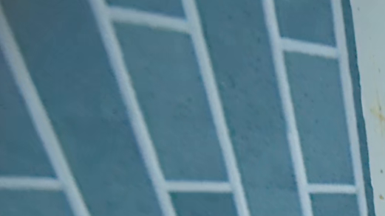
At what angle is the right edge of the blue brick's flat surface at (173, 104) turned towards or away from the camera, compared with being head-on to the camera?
Away by 8°.
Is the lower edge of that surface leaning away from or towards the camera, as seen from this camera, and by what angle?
Away by 13°.
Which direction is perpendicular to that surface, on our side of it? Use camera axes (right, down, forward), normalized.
(0.15, 0.23, -0.96)
